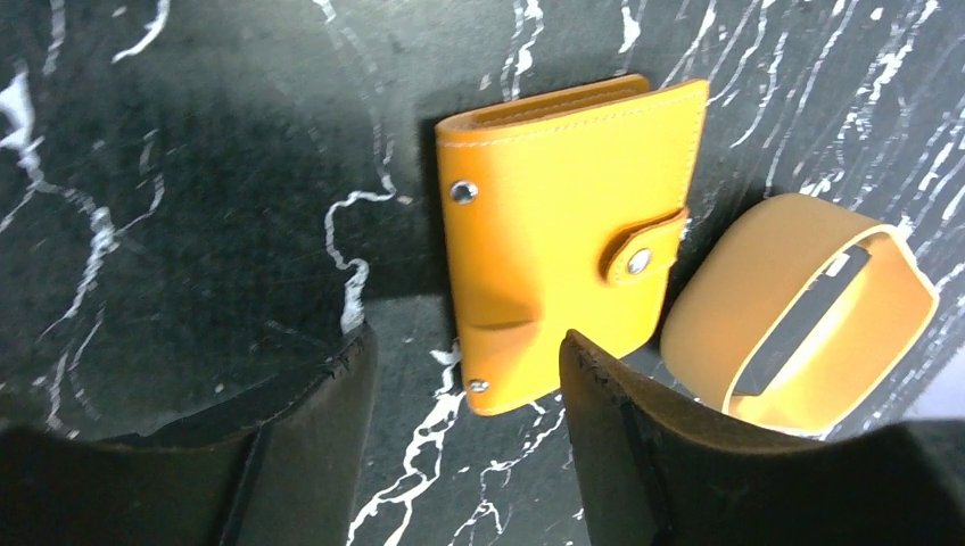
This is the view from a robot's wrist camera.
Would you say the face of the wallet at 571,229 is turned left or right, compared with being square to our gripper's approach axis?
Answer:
right
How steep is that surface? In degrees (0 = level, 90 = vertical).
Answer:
2 degrees
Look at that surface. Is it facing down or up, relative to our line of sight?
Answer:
down
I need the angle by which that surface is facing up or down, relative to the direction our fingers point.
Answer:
up by 14 degrees
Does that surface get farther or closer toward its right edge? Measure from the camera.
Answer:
farther
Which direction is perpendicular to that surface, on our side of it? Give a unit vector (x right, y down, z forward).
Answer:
x=0.44, y=0.52, z=-0.73
